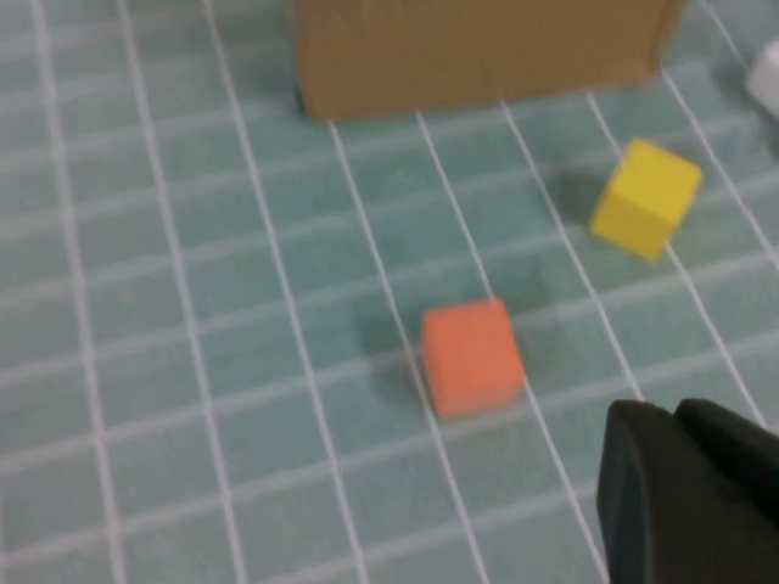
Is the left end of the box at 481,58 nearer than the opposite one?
yes
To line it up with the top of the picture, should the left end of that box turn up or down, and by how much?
turn it 4° up
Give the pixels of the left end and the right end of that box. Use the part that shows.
295,72 and 682,42
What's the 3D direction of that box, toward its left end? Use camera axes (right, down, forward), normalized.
[-0.99, 0.11, -0.11]
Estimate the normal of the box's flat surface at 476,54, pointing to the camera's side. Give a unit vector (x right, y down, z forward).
[0.15, 0.87, -0.47]
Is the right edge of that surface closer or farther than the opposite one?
farther
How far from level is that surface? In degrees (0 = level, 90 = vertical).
89°
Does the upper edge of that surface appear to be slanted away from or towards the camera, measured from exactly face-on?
towards the camera
